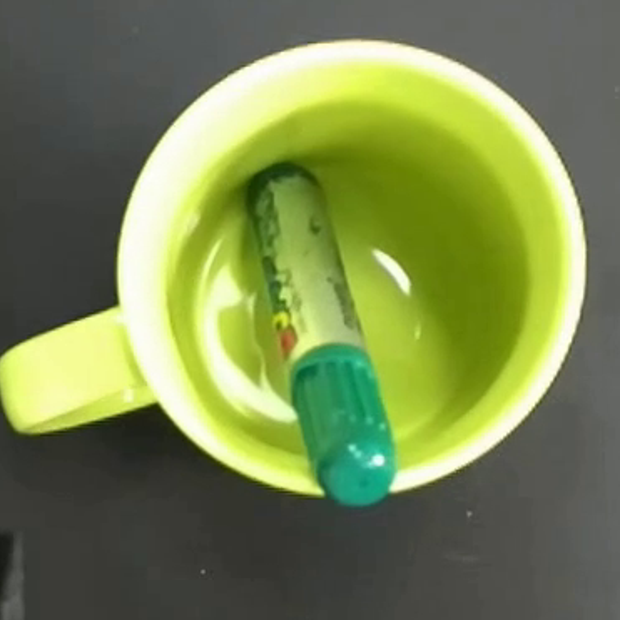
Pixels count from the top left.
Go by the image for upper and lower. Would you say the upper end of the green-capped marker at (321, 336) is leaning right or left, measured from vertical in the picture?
left
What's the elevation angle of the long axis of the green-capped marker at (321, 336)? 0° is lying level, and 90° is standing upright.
52°
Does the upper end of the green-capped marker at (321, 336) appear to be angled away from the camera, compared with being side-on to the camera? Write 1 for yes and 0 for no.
1
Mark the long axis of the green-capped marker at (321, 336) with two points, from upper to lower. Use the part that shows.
(278, 164) and (362, 505)
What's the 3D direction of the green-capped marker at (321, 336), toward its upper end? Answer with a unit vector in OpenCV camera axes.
x=-0.13, y=-0.54, z=0.83
